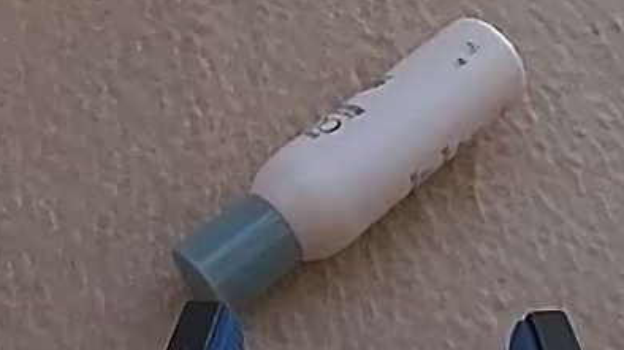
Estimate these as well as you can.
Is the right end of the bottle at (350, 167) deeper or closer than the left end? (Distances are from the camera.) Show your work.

Ends: right (507, 40); left (192, 292)
Axis, left to right (right, down, forward): [0.75, -0.59, 0.29]
Result: Deeper

